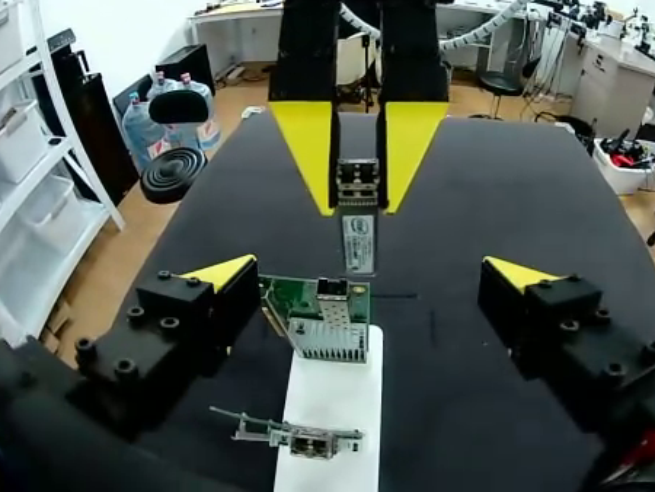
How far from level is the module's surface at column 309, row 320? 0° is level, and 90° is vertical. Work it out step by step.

Normal (right, down, forward): (-0.11, 0.74, -0.66)
Up: (-0.09, -0.60, -0.80)
Result: 85°

